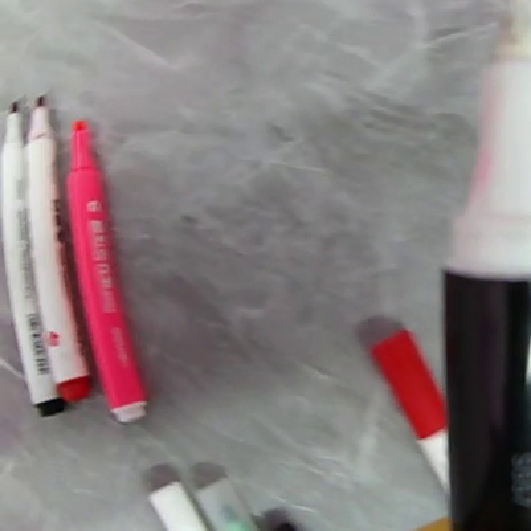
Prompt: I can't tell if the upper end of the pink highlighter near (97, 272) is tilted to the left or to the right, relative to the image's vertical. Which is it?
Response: left

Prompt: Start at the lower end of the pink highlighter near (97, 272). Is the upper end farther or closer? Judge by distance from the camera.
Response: farther

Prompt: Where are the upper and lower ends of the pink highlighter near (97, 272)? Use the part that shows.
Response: (80, 120) and (135, 420)

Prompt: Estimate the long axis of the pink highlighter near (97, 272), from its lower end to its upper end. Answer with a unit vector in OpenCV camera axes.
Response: [-0.27, -0.94, 0.18]

